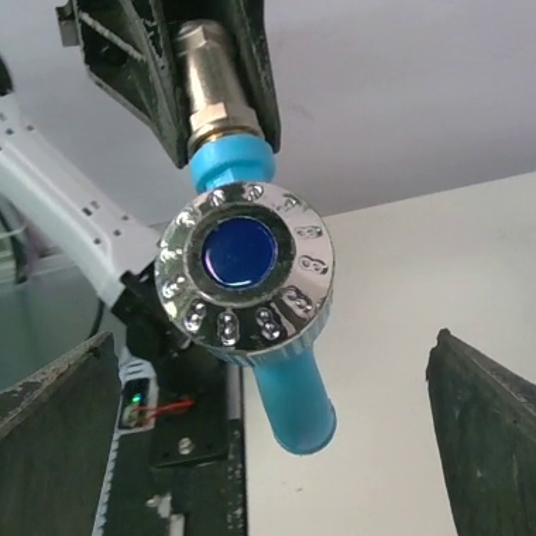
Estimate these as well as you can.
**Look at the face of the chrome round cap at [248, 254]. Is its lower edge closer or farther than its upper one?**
Closer

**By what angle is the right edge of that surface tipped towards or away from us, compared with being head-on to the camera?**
Towards by 7 deg

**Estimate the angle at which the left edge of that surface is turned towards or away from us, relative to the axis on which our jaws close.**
Away by 4 deg

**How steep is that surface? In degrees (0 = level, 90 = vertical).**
41 deg

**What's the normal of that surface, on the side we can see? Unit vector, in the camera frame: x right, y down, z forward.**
[-0.09, -0.20, -0.98]

